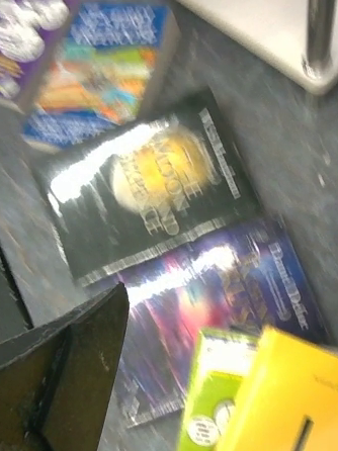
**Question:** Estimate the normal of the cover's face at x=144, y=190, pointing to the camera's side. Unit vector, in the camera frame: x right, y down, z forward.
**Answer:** x=-0.23, y=-0.12, z=-0.97

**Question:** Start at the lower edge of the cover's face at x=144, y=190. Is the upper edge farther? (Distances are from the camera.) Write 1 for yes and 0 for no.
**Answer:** 1

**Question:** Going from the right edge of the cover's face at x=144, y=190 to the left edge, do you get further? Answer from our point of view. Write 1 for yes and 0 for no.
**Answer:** 1

